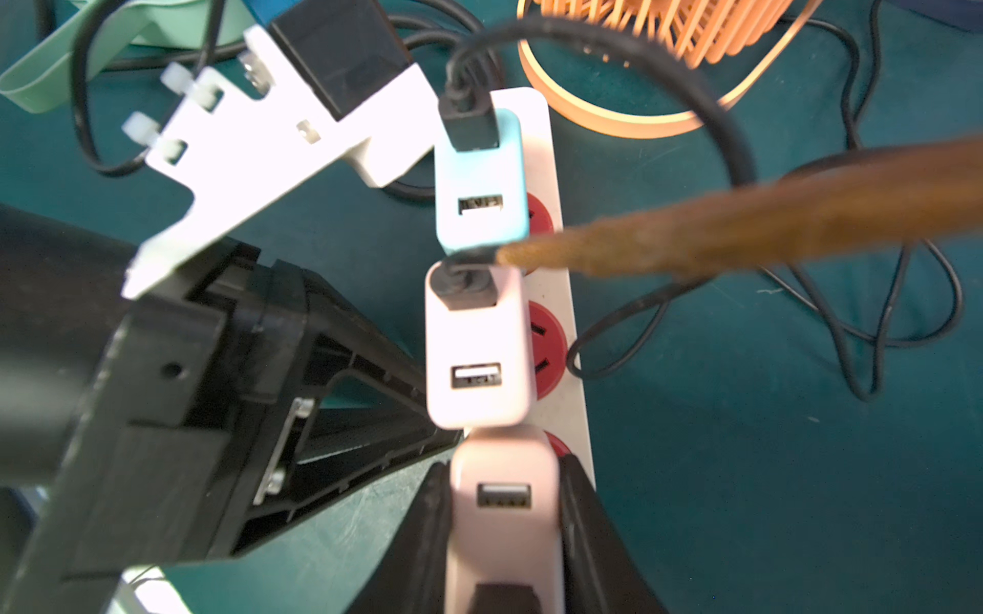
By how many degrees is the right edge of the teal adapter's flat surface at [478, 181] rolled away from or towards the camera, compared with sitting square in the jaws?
2 degrees towards the camera
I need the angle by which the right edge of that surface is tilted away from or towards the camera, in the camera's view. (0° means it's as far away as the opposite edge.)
5 degrees towards the camera
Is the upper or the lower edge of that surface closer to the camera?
the lower edge
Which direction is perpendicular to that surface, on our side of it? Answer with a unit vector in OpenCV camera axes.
[-0.04, -0.16, -0.99]
